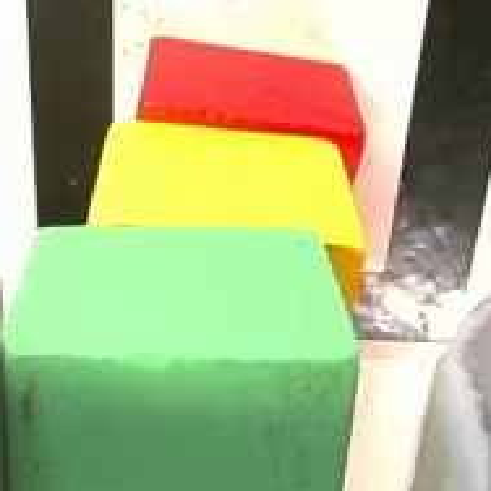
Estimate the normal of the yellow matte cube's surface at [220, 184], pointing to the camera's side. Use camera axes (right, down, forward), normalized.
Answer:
(0.10, -0.86, -0.49)
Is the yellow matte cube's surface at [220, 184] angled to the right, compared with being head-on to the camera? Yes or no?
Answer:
yes
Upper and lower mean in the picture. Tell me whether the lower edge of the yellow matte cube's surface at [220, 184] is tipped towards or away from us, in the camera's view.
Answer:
towards
